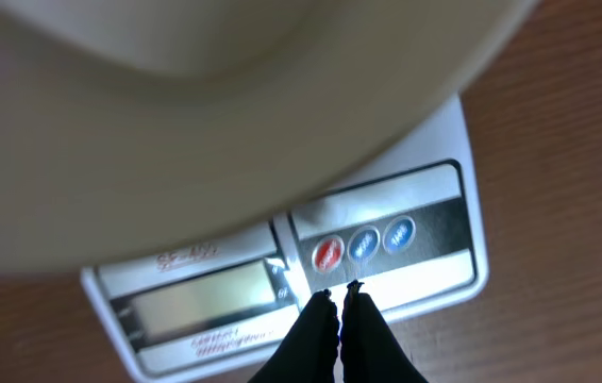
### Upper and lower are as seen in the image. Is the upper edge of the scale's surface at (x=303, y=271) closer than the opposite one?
Yes.

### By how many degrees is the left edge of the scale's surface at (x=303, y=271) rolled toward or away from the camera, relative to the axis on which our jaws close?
Toward the camera by 6 degrees.

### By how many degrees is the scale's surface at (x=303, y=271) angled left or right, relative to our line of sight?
0 degrees.

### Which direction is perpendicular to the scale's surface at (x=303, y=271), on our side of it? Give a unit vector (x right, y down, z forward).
x=-0.01, y=0.24, z=-0.97

